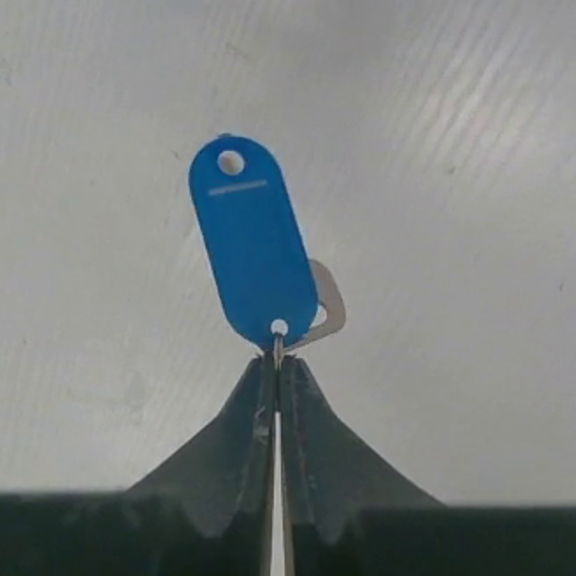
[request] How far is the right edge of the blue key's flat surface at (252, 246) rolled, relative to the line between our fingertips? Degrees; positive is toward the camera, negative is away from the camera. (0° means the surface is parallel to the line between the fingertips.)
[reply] -2
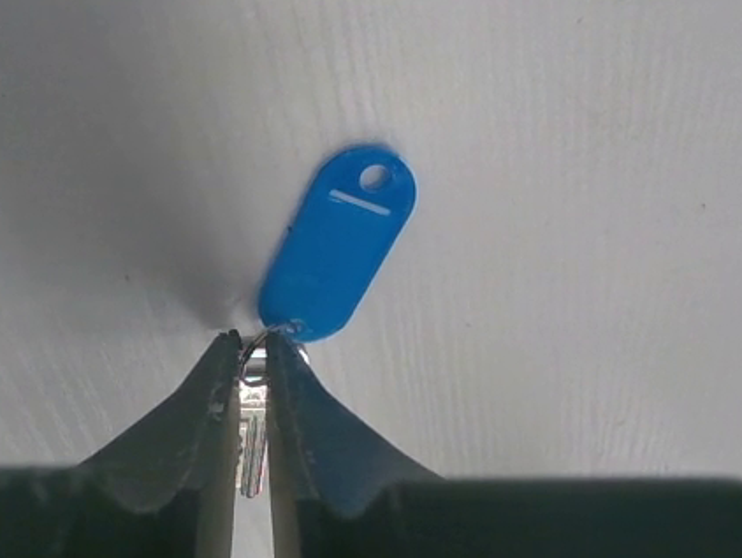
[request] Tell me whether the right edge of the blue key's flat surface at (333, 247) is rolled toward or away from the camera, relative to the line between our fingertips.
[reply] away from the camera
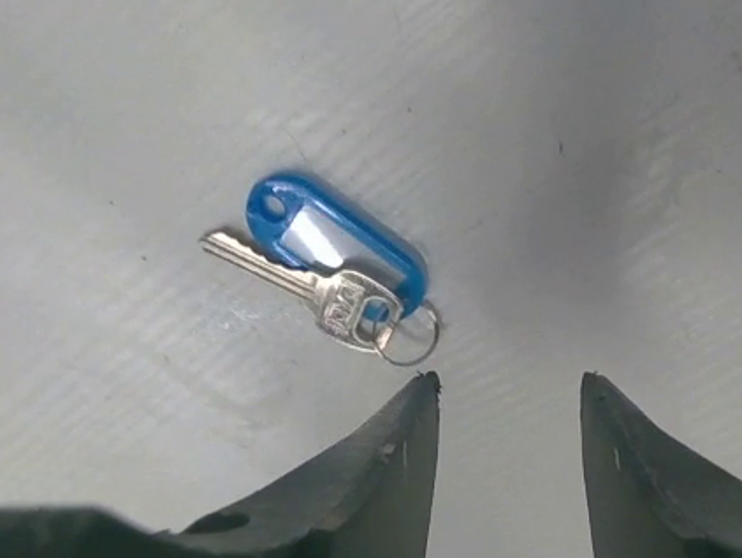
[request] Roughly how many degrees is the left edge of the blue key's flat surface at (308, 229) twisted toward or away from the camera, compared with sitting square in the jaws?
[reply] toward the camera by 1°
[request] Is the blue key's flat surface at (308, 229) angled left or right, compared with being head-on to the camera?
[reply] left
